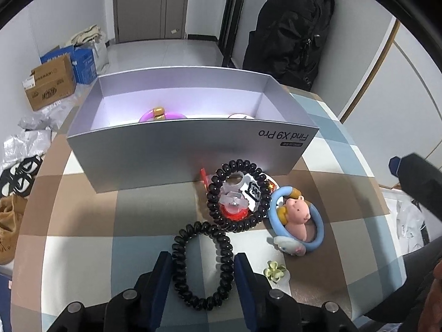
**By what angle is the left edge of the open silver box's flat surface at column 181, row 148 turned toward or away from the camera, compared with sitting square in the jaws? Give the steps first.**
Normal (right, down, forward): [0.24, 0.75, -0.61]
Line between the fingertips: [0.99, 0.02, 0.11]
Result: 11° toward

